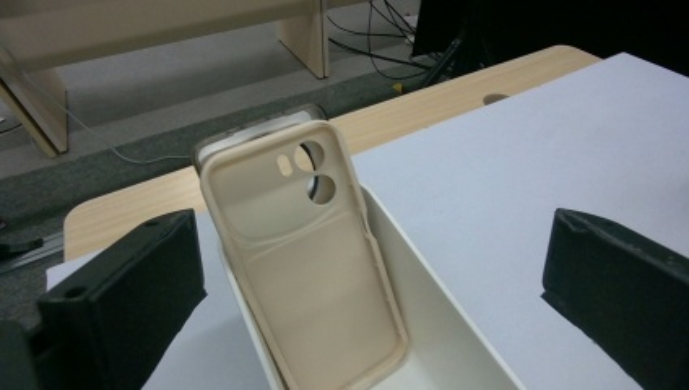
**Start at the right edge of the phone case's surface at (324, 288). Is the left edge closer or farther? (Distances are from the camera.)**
closer

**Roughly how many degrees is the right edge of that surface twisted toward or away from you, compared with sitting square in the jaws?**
23 deg away

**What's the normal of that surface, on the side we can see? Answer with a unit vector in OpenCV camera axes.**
(0.39, 0.07, -0.92)

